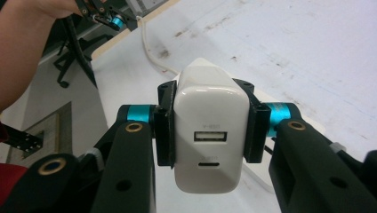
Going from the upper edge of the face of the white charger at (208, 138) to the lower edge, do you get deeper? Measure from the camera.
yep

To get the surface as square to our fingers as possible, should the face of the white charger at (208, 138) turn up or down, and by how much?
turn it up by 2°

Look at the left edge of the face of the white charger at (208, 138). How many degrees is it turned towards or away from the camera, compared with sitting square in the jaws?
away by 1°

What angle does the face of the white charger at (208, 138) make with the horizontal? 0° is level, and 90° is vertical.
58°

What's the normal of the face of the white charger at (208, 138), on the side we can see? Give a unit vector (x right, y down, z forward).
(-0.01, 0.34, -0.94)

